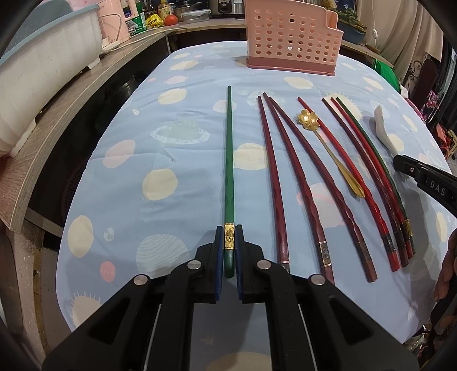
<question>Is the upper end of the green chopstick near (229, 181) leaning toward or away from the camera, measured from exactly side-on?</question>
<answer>away</answer>
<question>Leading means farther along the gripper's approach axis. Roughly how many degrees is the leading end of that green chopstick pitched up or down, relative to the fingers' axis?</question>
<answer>up by 44 degrees</answer>
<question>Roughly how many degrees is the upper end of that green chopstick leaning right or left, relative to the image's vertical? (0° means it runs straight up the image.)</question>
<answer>0 degrees</answer>
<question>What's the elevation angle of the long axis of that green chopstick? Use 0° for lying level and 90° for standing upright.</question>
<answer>1 degree</answer>
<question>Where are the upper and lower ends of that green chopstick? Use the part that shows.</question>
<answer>(229, 85) and (229, 278)</answer>
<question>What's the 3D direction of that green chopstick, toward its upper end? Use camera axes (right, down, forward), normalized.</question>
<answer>(0.00, -0.86, 0.51)</answer>
